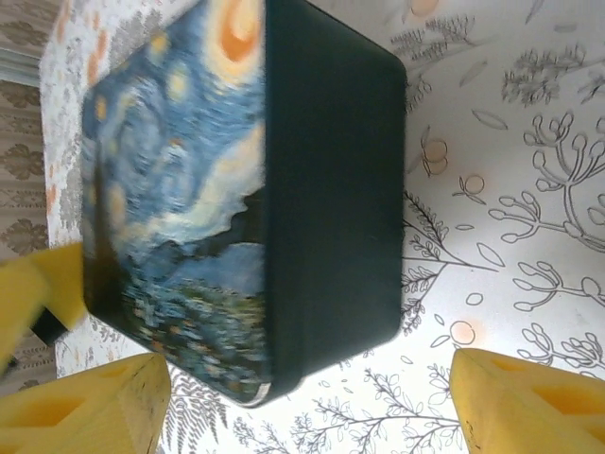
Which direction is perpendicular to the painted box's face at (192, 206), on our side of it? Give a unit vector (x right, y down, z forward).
[-0.70, 0.03, -0.72]
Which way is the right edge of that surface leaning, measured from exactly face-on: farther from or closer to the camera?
Closer to the camera.
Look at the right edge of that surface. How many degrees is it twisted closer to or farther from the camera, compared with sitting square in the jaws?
Closer to the camera by 44°.
